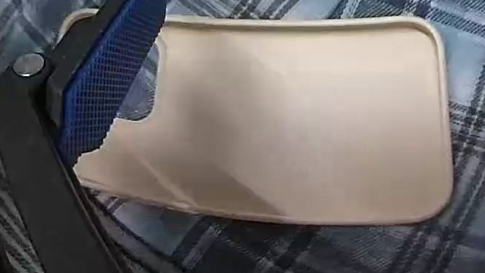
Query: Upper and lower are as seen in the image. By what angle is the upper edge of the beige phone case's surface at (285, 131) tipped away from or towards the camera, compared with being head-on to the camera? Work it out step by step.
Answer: Normal (right, down, forward): (-0.30, -0.06, -0.95)
Result: away from the camera by 4°
